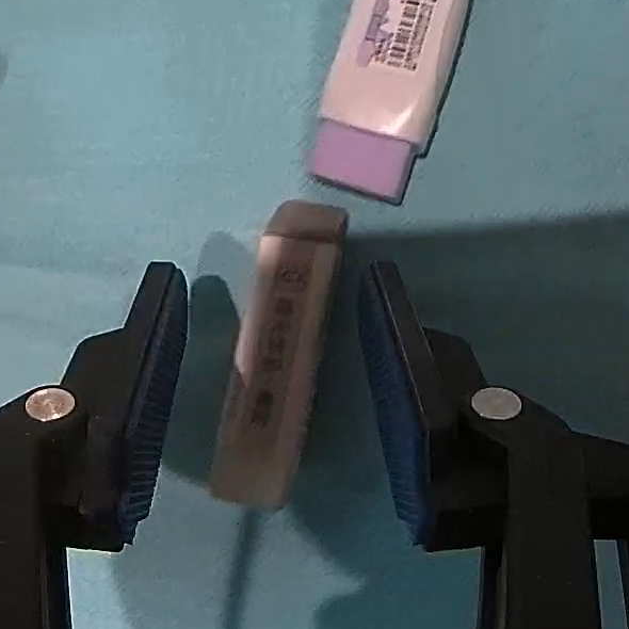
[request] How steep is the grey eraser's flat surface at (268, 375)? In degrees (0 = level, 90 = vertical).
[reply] 5 degrees
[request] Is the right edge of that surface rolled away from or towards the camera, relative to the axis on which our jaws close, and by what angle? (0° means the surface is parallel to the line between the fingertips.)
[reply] Towards the camera by 9 degrees
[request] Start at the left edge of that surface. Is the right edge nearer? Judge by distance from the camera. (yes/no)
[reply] Yes
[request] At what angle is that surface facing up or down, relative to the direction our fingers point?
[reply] Up by 40 degrees
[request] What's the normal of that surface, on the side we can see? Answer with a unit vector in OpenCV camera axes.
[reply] (-0.10, -0.12, -0.99)
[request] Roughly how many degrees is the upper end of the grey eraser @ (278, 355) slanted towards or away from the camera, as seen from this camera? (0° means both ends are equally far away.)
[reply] Away from the camera by 2 degrees
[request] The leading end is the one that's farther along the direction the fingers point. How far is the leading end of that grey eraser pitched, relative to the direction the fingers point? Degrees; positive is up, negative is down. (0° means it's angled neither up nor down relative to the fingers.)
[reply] 52
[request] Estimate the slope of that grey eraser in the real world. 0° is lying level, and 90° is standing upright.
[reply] 3 degrees
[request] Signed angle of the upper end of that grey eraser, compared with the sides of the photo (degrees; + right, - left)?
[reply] 10
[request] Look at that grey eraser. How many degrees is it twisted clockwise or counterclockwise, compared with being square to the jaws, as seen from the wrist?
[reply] Clockwise by 12 degrees
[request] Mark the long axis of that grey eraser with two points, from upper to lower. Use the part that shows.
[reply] (304, 200) and (250, 508)
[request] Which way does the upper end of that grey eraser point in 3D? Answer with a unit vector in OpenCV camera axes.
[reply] (0.15, -0.98, 0.10)
